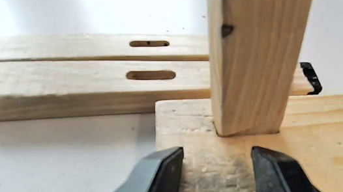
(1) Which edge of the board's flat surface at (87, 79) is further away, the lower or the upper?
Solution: Upper
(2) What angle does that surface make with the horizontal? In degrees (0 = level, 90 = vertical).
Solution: 0 deg
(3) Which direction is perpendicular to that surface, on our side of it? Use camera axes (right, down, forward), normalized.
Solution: x=-0.04, y=-0.75, z=-0.66
